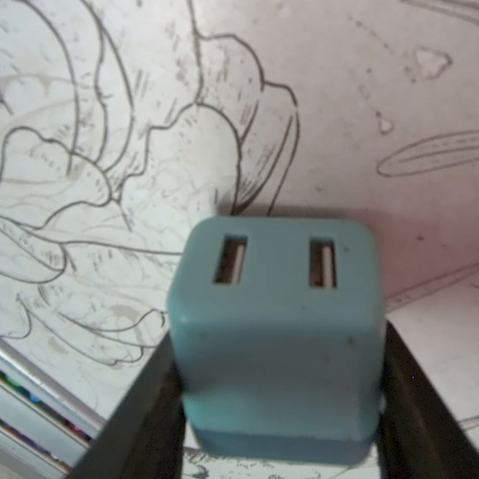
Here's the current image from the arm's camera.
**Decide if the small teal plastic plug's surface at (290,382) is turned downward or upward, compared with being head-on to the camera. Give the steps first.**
Normal (right, down, forward): (-0.16, 0.60, -0.78)
Result: down

